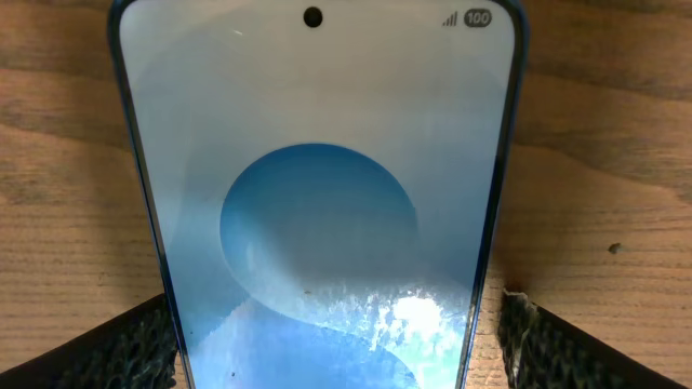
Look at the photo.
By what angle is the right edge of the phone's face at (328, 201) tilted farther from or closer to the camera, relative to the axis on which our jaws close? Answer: 1 degree farther.
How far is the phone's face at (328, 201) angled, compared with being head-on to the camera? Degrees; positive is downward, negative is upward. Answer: 20
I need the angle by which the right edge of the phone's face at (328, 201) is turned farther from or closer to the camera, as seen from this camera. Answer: 2 degrees closer.
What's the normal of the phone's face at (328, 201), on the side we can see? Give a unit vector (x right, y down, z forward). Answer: (0.01, 0.33, -0.94)
